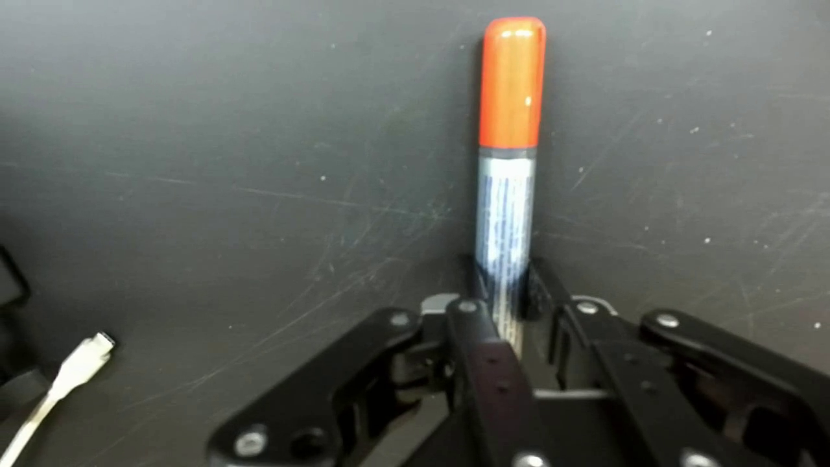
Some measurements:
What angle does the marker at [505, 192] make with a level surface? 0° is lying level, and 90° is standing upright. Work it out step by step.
Ends: upper [511, 18]; lower [500, 354]
Axis, lower to upper (right, down, forward): x=-0.03, y=-0.95, z=-0.32
Up: x=-0.05, y=0.32, z=-0.94
Result: 0 degrees

